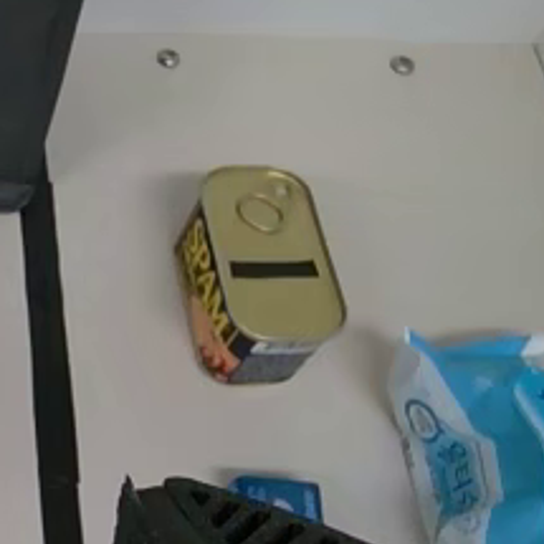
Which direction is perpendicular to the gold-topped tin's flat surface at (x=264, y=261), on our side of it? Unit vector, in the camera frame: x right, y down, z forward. x=0.35, y=-0.57, z=-0.74
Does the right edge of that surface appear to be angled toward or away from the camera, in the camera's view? away
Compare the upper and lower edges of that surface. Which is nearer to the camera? lower
